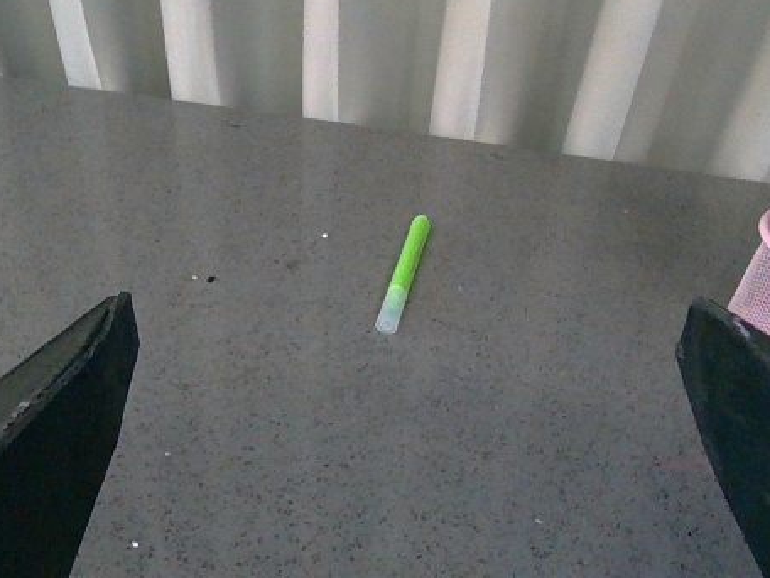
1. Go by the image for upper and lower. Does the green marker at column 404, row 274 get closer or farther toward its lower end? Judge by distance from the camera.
Closer.
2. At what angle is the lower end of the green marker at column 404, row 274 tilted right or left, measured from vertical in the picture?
Left by 19°.
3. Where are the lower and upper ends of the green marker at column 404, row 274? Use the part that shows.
column 383, row 333 and column 424, row 216
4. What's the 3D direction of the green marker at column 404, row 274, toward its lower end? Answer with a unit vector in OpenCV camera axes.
[-0.25, 0.64, -0.72]
